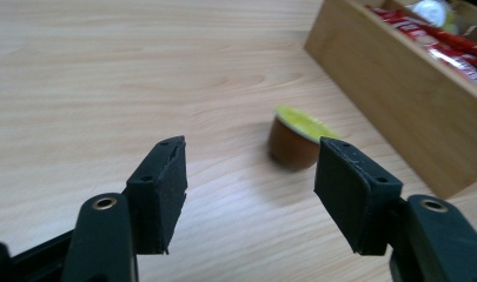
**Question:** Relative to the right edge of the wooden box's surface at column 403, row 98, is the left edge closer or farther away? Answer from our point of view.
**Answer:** farther away

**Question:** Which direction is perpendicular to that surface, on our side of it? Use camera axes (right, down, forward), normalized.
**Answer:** (-0.92, 0.13, -0.37)

